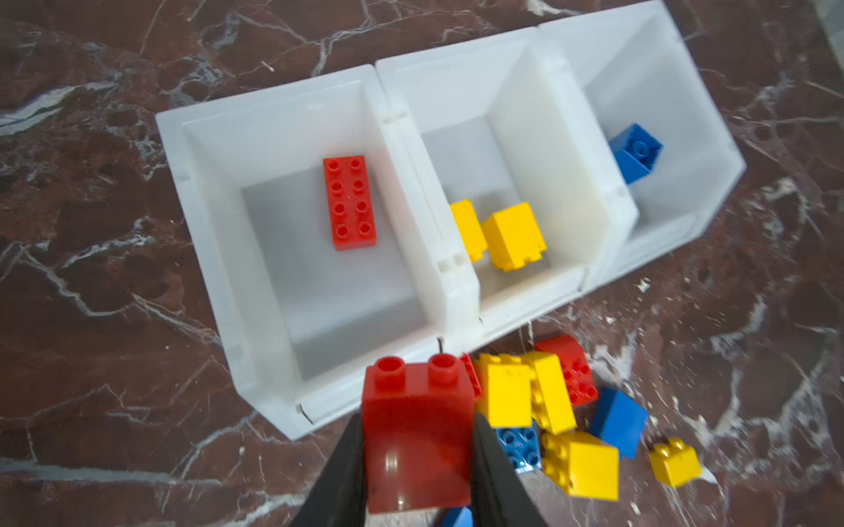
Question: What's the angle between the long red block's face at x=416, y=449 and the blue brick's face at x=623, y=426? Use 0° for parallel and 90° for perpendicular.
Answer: 22°

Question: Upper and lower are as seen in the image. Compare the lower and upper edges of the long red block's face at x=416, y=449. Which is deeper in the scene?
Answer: the lower edge

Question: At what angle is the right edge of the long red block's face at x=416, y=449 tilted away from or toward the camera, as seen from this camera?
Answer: away from the camera by 3°

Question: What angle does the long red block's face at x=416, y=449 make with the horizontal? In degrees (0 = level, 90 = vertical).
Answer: 21°

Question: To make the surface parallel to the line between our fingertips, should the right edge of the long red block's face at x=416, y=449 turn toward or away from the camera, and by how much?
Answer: turn it toward the camera by 3°

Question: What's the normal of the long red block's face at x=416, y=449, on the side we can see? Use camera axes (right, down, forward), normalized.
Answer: [0.06, 0.17, -0.98]

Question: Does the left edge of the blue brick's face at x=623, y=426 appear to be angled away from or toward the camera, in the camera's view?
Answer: toward the camera

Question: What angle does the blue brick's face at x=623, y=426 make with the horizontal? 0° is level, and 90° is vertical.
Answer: 1°

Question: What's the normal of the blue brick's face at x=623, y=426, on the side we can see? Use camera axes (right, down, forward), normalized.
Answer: [0.16, -0.19, -0.97]

